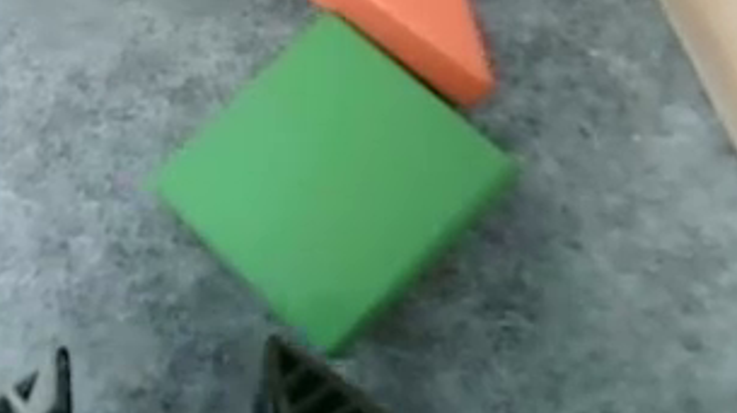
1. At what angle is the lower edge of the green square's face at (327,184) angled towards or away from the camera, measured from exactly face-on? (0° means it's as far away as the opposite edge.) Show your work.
Normal (right, down, forward): (0.04, -0.20, -0.98)
Result: Towards by 13°.
